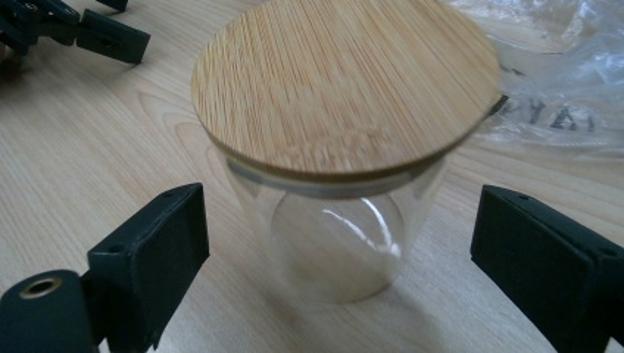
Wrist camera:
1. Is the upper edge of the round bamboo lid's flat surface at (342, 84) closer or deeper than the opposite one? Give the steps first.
Normal (right, down, forward): [-0.08, -0.58, -0.81]
Result: deeper
